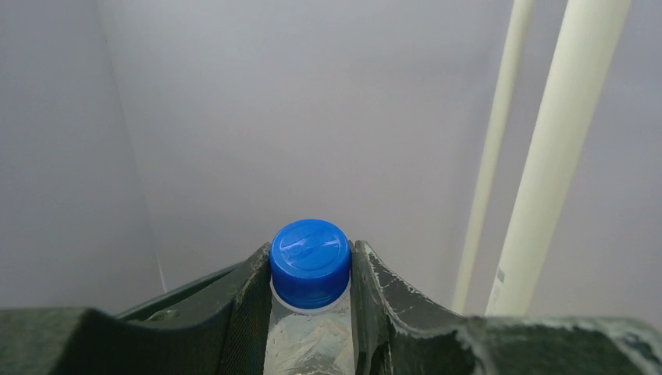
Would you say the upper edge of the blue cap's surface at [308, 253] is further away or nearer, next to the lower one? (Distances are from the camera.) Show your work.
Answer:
Normal (right, down, forward): [-0.01, -0.71, -0.70]
Result: further away
